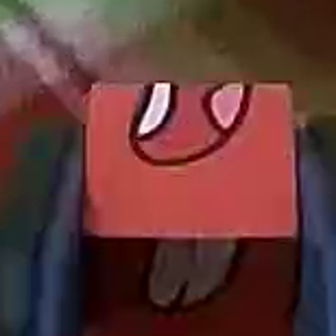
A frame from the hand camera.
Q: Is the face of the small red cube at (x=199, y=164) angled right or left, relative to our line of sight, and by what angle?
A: left by 3 degrees
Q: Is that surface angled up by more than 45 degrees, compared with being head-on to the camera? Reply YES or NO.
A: NO
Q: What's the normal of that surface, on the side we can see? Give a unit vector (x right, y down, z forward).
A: [-0.05, -0.59, -0.80]
